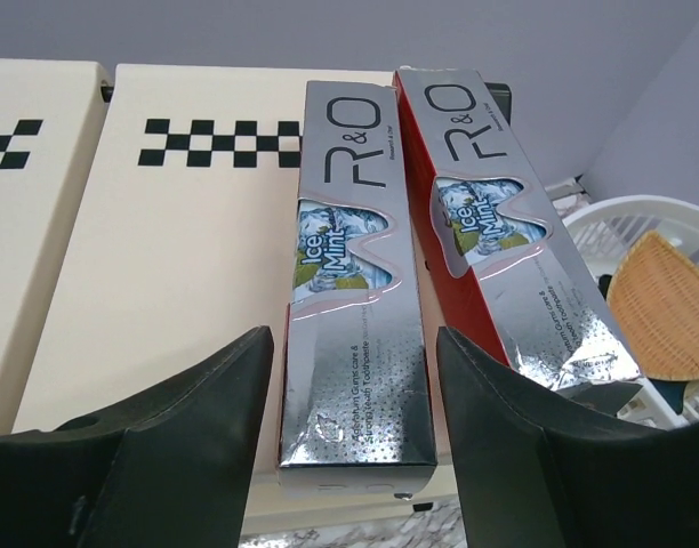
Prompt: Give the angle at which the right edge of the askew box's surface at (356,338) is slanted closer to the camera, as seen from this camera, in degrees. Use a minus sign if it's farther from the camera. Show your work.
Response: Normal (right, down, forward): [0.08, -0.61, -0.79]
Result: -6

